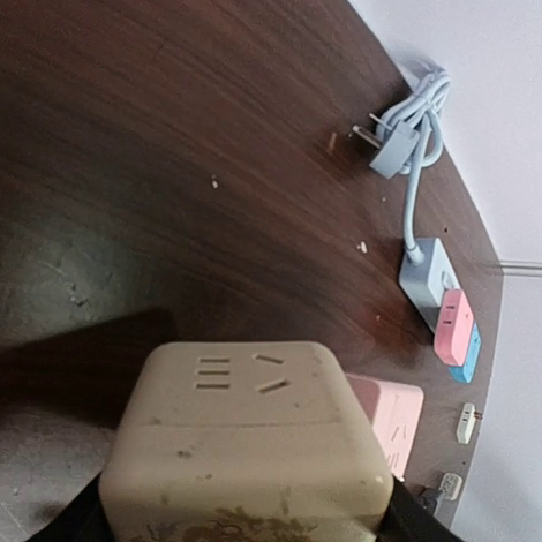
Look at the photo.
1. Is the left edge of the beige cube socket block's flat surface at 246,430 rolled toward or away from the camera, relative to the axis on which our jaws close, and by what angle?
0 deg
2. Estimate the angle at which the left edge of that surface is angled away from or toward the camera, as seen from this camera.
1 deg toward the camera
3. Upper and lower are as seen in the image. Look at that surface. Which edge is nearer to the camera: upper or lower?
The lower edge
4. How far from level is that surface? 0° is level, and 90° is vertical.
82 deg
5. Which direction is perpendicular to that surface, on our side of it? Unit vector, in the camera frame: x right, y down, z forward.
x=0.03, y=-0.97, z=-0.25
